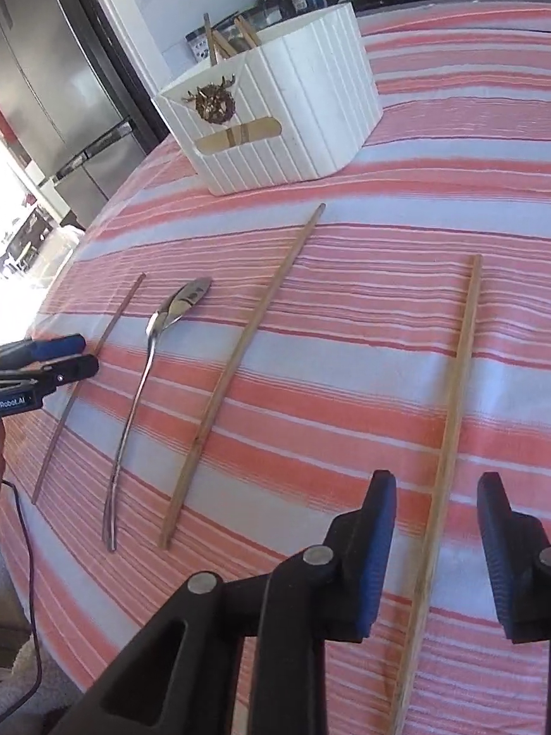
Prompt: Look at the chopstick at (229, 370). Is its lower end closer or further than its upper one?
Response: Closer.

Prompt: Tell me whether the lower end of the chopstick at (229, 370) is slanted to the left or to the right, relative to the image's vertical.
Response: To the left.

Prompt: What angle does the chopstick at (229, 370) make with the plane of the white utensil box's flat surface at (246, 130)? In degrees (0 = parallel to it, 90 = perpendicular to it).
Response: 85°.

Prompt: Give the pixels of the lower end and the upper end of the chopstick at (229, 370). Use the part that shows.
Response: (163, 549) and (325, 204)

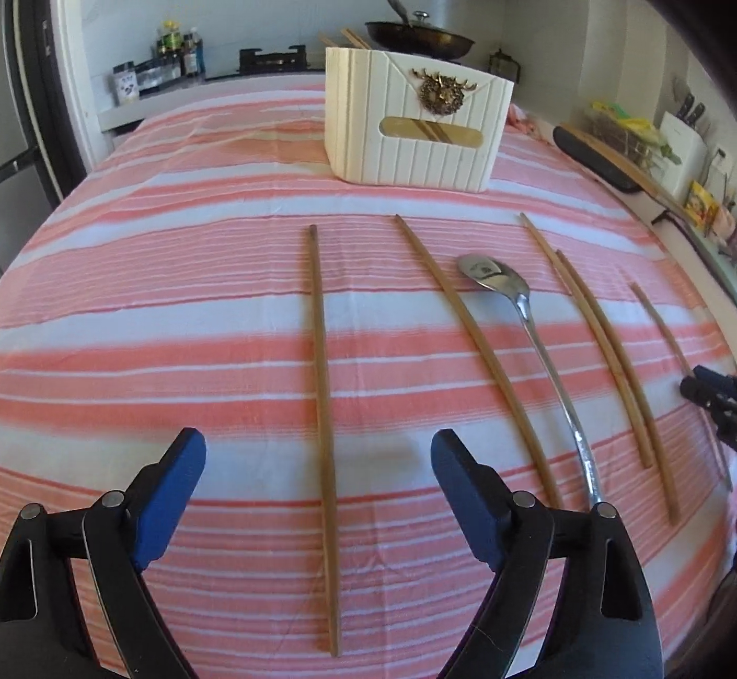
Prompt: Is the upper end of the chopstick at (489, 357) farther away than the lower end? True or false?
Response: True.

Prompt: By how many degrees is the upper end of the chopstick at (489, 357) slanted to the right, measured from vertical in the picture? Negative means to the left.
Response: -29

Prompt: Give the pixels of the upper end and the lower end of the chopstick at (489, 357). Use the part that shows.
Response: (395, 215) and (558, 509)

